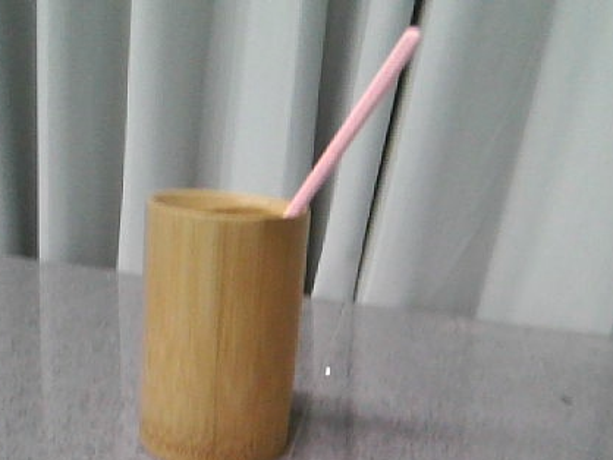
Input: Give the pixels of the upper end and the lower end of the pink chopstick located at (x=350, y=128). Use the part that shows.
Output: (x=418, y=29) and (x=288, y=218)
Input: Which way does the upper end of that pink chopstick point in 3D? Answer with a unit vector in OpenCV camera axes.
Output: x=0.57, y=-0.80, z=-0.21
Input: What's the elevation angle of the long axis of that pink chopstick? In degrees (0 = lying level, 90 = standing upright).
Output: 61°
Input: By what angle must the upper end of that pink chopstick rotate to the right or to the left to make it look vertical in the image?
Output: Turn it left by 35°
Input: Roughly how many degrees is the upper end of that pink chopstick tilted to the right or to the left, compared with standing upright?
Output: Right by 29°
